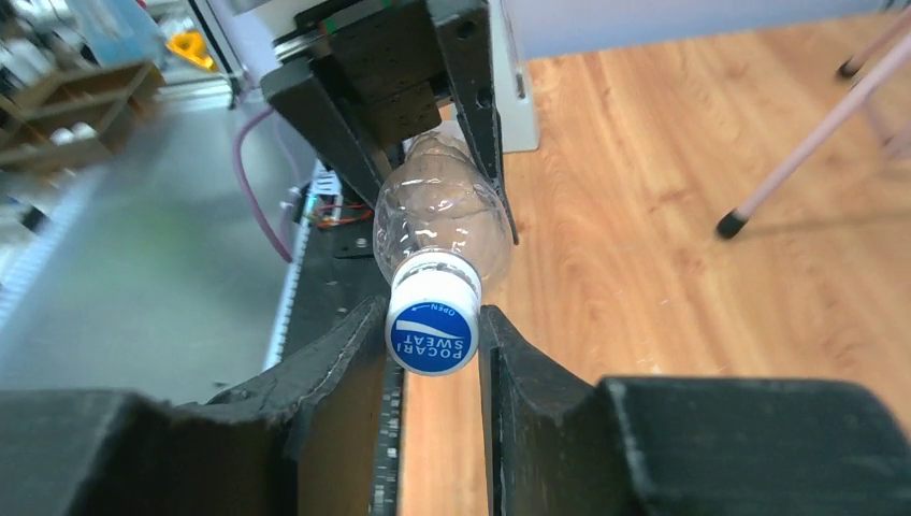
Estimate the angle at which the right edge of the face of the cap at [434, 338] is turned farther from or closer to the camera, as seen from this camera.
0 degrees
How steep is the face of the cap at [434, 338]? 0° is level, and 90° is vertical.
56 degrees
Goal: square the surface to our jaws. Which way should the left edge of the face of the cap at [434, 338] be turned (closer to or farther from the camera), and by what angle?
Turn it farther from the camera by 2 degrees
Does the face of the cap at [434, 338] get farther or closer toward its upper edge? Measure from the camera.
Closer
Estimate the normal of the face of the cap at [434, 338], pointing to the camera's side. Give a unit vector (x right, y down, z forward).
(0.04, 0.30, -0.95)
